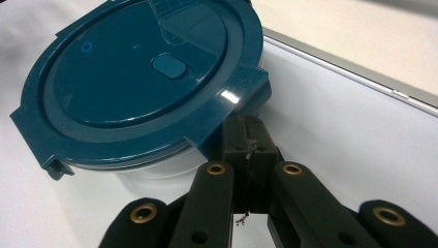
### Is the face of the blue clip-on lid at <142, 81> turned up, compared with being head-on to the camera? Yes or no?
Yes

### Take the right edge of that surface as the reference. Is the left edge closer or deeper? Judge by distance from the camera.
Deeper

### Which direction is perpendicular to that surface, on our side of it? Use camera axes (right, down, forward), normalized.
[-0.15, -0.49, -0.86]

